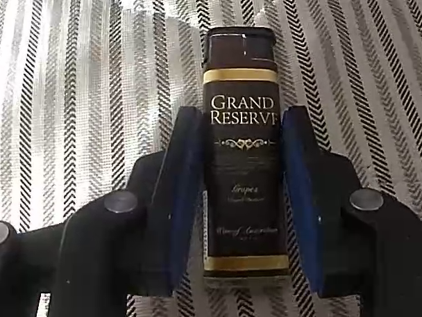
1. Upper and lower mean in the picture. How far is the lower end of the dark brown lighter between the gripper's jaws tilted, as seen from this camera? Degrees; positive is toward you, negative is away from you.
14
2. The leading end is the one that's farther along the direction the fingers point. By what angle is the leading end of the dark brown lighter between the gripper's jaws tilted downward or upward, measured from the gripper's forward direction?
Up by 42 degrees
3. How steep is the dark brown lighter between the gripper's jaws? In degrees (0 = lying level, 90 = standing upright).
2 degrees
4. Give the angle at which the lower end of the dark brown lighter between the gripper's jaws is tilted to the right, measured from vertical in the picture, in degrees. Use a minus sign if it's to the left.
1
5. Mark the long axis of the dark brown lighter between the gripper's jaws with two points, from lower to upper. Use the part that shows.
column 244, row 278 and column 239, row 26
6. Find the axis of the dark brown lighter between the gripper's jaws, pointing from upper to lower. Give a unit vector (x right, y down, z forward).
[-0.01, 0.98, -0.22]
